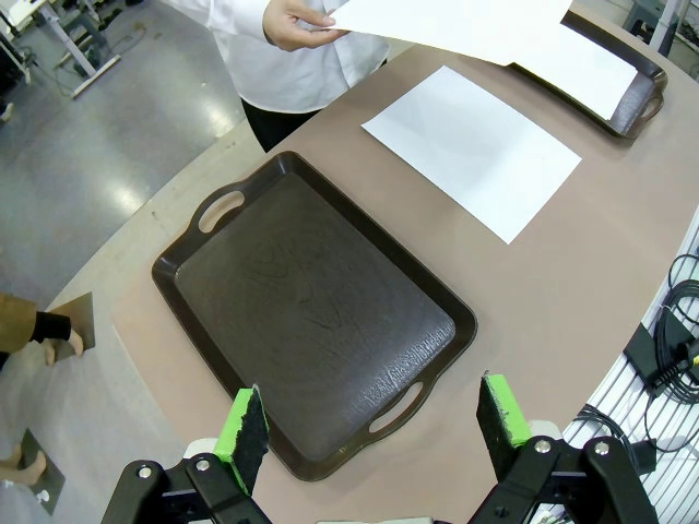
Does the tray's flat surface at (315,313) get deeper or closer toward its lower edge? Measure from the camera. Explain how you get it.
Normal (right, down, forward): [-0.14, -0.36, -0.92]
Result: closer
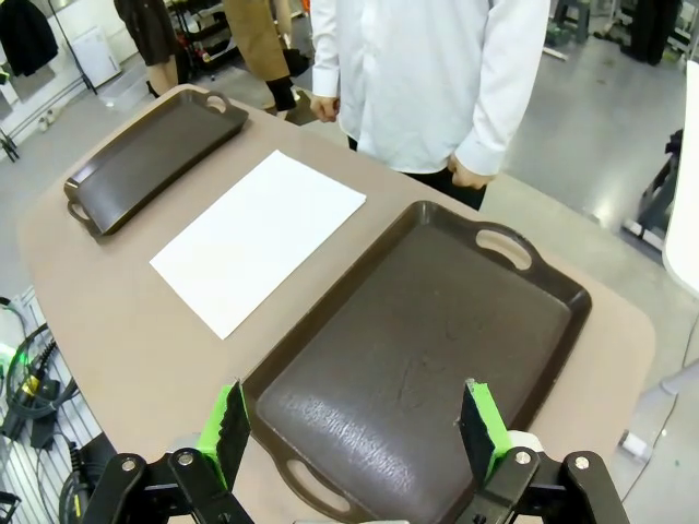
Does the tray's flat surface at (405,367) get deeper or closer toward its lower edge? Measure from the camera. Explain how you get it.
Normal (right, down, forward): [-0.11, -0.56, -0.82]
Result: closer
